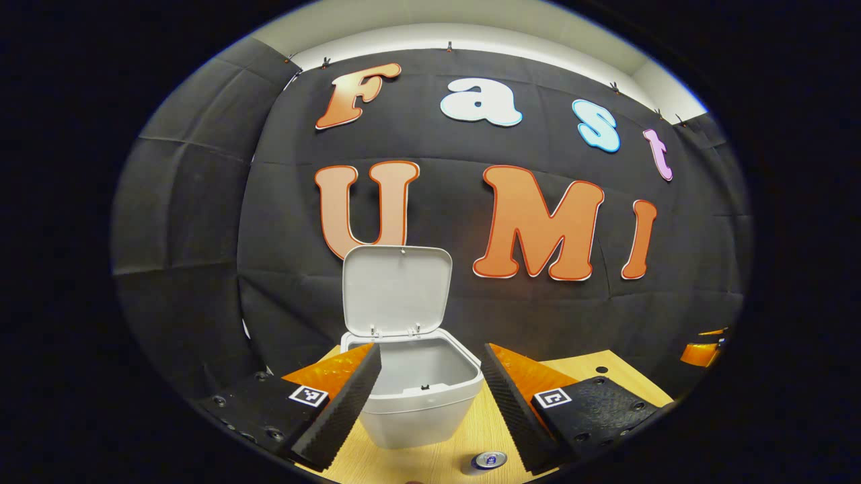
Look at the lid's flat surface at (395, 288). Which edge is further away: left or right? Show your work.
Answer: Normal (right, down, forward): x=0.38, y=0.14, z=-0.92
Result: Right
